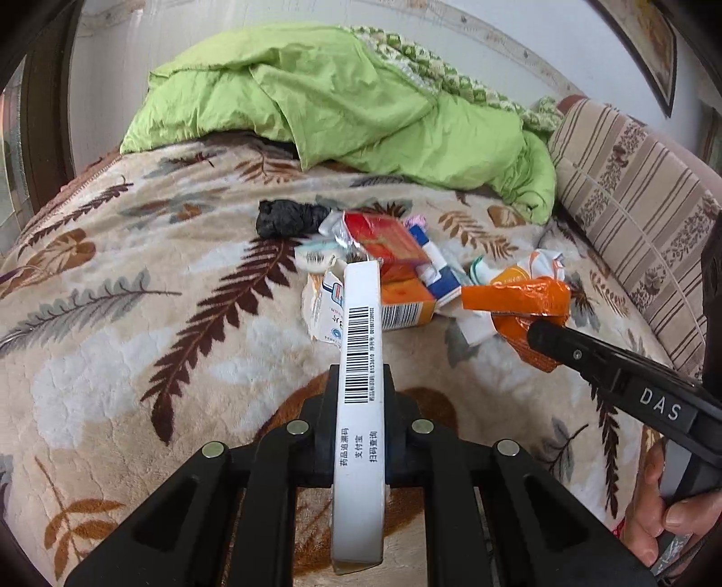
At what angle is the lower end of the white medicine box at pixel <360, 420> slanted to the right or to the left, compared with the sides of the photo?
1 degree left.

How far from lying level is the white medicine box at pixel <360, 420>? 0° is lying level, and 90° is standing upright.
8 degrees.

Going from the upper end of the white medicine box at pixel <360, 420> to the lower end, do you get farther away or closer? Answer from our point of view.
Closer.

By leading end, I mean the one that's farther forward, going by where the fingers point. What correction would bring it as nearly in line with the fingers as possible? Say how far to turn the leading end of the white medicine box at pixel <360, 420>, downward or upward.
Turn it 36 degrees down.

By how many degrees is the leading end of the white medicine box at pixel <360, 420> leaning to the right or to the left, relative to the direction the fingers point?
2 degrees right.

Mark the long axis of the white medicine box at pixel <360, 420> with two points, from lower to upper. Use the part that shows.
<356, 574> and <364, 260>

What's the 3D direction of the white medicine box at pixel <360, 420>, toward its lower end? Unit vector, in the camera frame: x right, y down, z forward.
x=-0.02, y=0.77, z=-0.64

